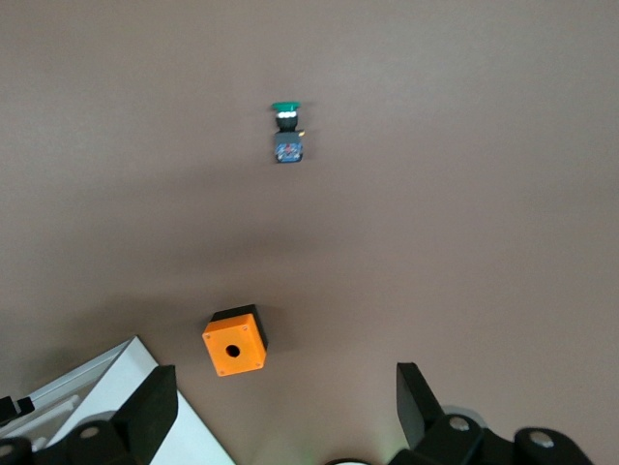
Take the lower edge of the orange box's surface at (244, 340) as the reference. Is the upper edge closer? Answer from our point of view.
Yes.
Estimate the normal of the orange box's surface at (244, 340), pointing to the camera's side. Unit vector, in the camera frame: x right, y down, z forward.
(-0.06, 0.30, -0.95)
